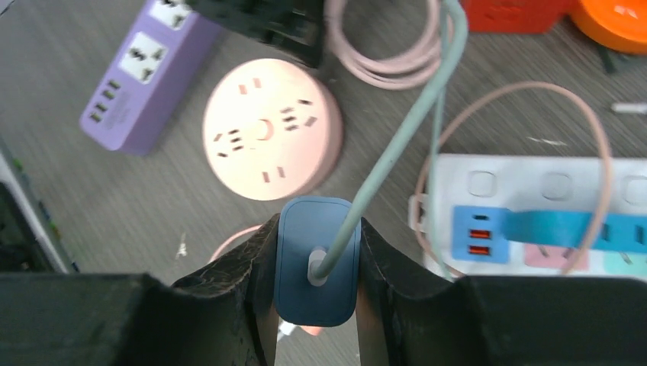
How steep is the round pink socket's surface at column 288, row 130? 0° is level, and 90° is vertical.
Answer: 7 degrees
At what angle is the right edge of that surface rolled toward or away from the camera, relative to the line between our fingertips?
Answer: toward by 18 degrees
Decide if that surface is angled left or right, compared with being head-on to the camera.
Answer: left
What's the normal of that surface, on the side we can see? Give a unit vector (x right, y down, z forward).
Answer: (-0.31, 0.02, -0.95)
